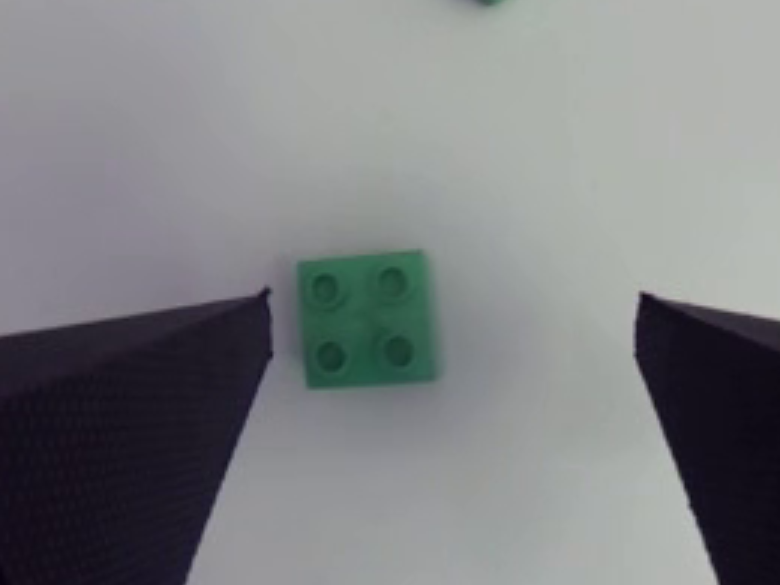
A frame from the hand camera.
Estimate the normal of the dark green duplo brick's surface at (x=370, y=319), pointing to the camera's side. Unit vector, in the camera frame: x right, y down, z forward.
[-0.20, -0.11, -0.97]
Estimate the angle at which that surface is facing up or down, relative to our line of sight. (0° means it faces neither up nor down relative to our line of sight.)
Up by 4 deg
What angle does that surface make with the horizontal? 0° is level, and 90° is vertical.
4 deg
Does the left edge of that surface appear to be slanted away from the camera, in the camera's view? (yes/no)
Yes
